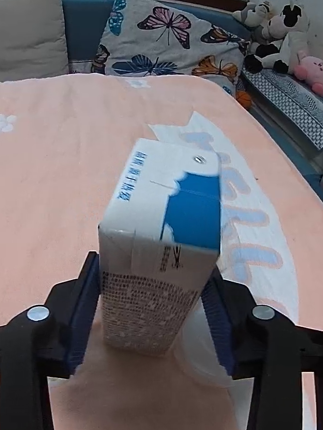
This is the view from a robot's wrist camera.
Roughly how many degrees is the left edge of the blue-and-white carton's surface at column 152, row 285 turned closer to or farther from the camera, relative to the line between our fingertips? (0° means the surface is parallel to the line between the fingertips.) 8° farther
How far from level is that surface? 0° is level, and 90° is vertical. 84°
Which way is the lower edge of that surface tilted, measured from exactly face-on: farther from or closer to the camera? farther
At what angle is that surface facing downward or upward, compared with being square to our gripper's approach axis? 21° down
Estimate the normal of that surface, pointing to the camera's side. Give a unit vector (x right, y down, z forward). (-0.10, 0.67, -0.74)
